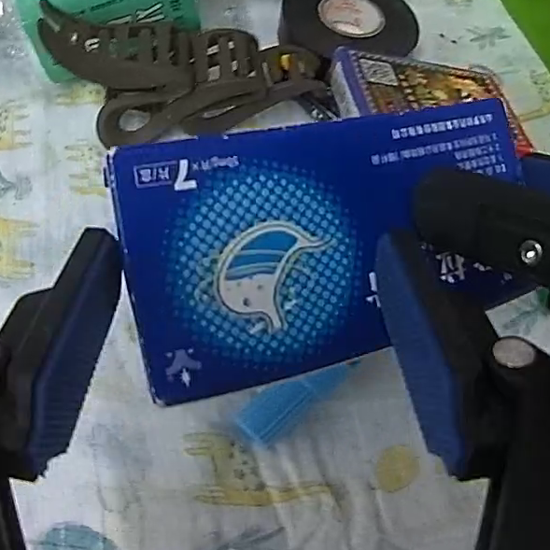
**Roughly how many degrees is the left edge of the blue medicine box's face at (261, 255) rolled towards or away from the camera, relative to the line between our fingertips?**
14 degrees towards the camera

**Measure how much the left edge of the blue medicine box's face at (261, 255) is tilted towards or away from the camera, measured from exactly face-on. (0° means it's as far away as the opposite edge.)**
14 degrees towards the camera

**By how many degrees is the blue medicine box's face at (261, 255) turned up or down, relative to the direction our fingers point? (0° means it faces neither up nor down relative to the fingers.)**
32 degrees up

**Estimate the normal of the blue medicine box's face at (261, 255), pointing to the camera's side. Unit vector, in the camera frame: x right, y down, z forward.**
(0.27, 0.02, -0.96)

